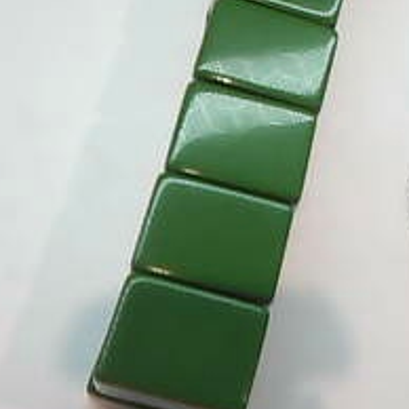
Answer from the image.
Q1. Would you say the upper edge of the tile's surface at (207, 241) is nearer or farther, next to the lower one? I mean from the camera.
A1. Farther.

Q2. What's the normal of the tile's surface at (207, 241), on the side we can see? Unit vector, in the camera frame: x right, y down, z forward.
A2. [0.08, -0.36, -0.93]

